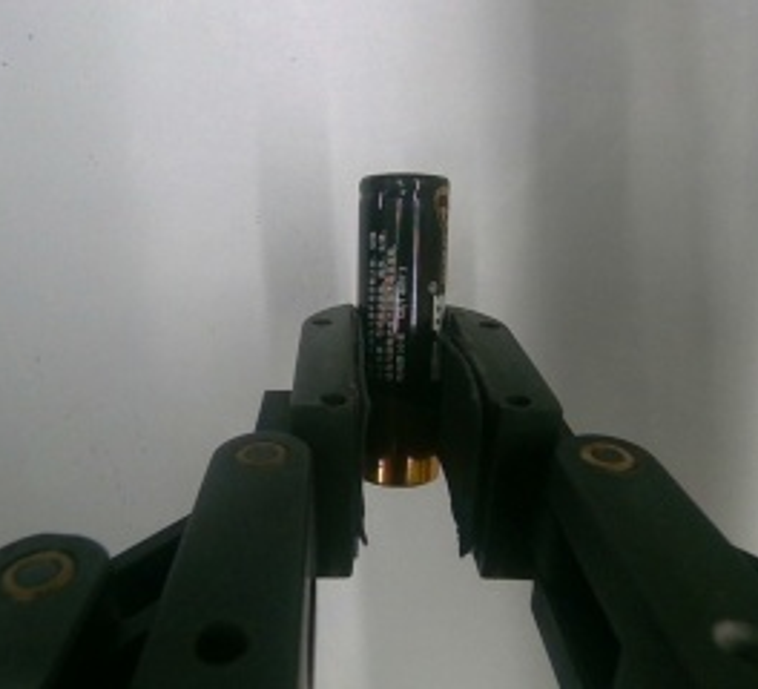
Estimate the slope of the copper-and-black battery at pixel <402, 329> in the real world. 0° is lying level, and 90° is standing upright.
1°
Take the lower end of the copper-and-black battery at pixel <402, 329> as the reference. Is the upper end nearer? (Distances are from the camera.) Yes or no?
yes
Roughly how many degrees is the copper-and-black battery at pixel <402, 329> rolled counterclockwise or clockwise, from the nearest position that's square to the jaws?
counterclockwise by 2°
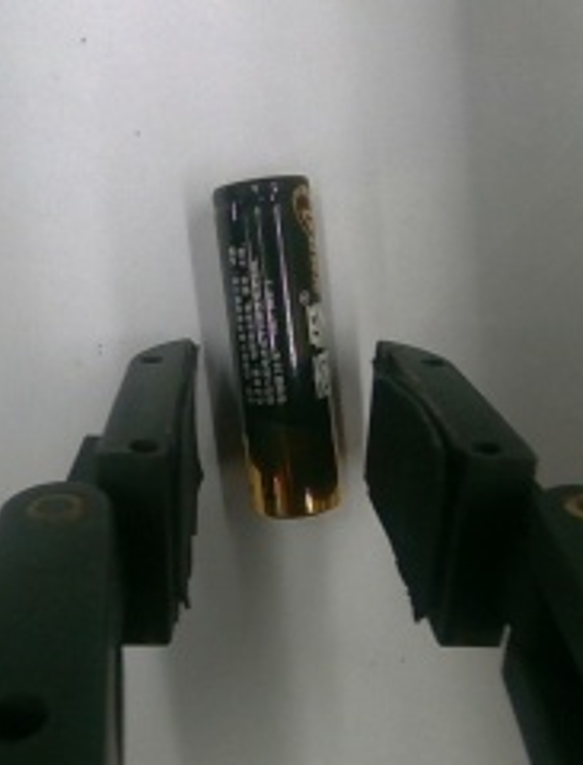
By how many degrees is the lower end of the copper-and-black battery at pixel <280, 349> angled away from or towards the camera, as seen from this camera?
away by 6°
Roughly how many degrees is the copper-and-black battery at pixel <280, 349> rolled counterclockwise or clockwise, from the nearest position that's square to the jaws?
counterclockwise by 10°
